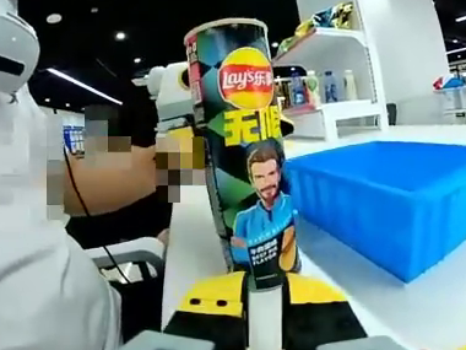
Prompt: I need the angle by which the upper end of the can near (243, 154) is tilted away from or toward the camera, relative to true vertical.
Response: Away by 2°

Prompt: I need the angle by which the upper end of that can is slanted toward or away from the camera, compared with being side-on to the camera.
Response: Toward by 7°

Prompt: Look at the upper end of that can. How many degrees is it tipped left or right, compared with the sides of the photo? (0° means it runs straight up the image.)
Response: Left by 10°

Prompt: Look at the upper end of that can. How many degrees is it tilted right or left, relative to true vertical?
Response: 0°

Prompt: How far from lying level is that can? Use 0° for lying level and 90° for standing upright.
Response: 88°

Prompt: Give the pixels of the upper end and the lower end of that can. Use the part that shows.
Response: (222, 19) and (269, 288)

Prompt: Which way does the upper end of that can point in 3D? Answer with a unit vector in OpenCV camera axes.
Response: x=-0.18, y=-0.97, z=-0.16

